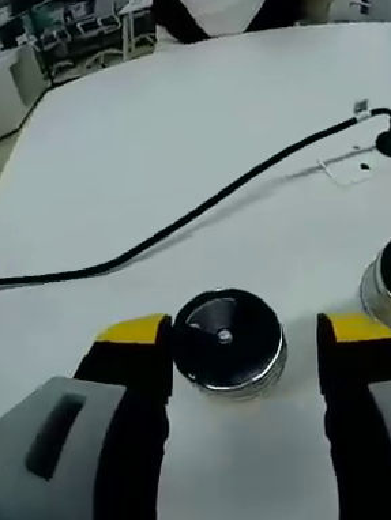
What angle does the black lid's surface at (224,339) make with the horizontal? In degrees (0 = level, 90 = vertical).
4 deg.
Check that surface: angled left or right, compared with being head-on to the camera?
Left.
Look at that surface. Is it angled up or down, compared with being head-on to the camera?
Up.
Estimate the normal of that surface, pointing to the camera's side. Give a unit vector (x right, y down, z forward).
x=-0.21, y=-0.47, z=-0.86
